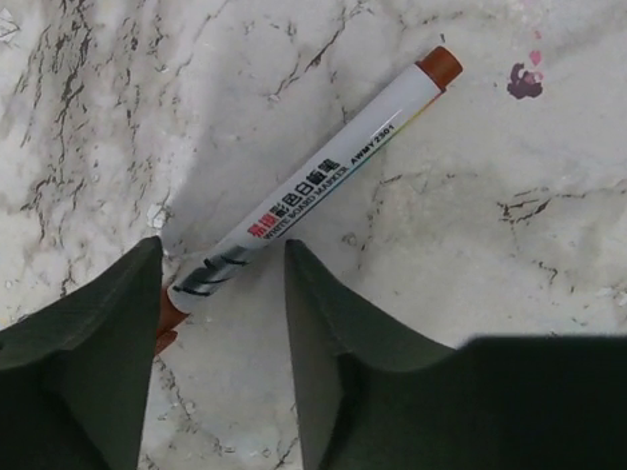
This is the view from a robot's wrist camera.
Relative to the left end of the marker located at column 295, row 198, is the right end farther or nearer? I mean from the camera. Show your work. Ends: right column 454, row 57; left column 141, row 334
Axis, left to right (right, down, forward): (0.74, -0.63, -0.26)
Result: nearer
